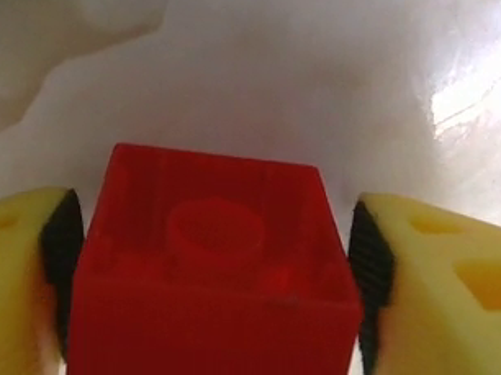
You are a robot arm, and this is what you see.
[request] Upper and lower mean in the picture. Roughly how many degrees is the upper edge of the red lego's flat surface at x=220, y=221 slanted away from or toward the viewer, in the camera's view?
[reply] 55 deg away from the viewer
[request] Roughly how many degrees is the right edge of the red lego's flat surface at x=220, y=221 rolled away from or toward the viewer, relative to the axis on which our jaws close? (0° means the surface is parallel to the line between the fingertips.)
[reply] 7 deg away from the viewer
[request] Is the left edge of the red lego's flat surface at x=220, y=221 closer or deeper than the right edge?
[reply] Closer
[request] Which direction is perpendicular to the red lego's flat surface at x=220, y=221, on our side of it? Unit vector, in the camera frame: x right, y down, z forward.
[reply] [0.15, -0.84, -0.53]
